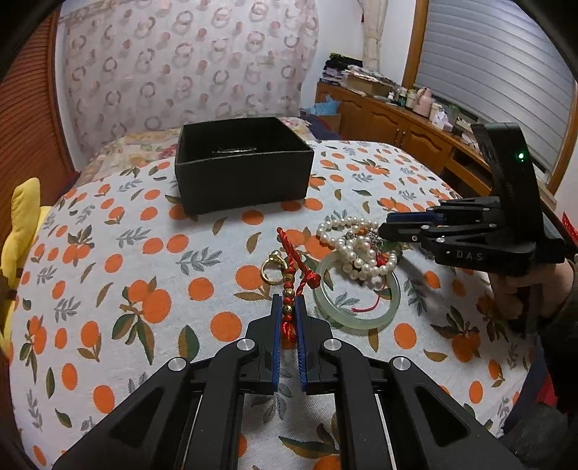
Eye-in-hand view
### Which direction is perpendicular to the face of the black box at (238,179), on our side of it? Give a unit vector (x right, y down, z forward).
(0.34, 0.70, -0.63)

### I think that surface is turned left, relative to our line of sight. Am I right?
no

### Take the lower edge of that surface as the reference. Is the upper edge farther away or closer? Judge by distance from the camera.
closer

